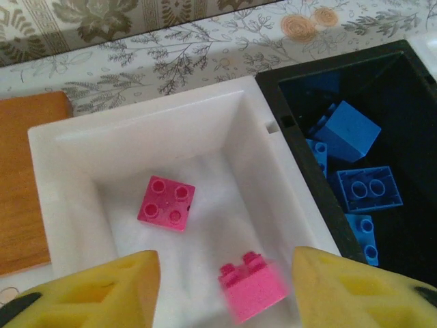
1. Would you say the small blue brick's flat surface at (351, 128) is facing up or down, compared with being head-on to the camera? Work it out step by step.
Normal (right, down, forward): x=0.13, y=-0.31, z=-0.94
Result: Up.
